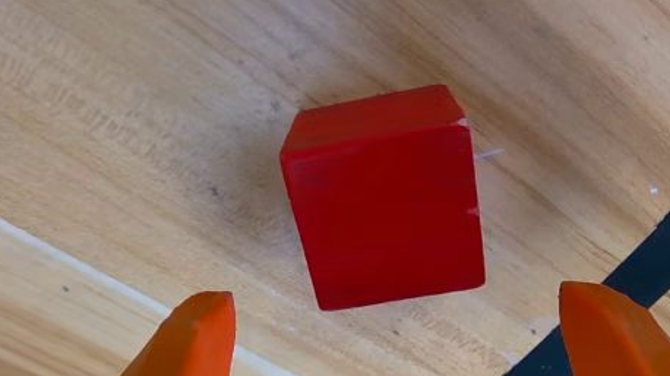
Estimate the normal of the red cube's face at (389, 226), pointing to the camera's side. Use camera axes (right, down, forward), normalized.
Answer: [-0.03, 0.37, -0.93]
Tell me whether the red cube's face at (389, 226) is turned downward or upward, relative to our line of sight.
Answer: down
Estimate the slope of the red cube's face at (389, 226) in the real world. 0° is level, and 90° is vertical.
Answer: 1 deg
